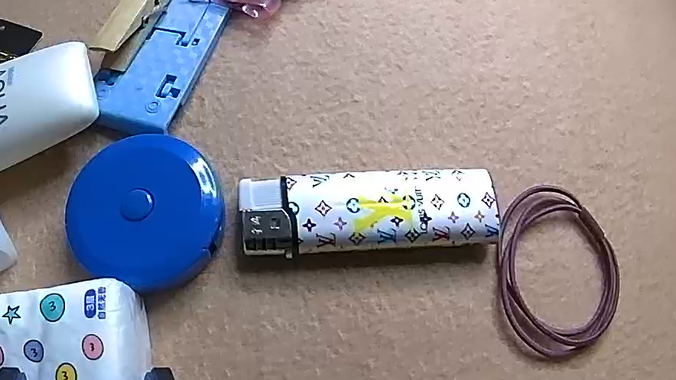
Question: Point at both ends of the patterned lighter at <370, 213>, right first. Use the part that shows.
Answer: <501, 208> and <236, 220>

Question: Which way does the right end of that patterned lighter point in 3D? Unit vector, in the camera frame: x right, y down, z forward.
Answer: x=0.99, y=-0.06, z=0.11

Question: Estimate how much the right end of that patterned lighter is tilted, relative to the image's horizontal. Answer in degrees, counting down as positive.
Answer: -3

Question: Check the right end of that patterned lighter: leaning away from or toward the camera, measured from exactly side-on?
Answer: away

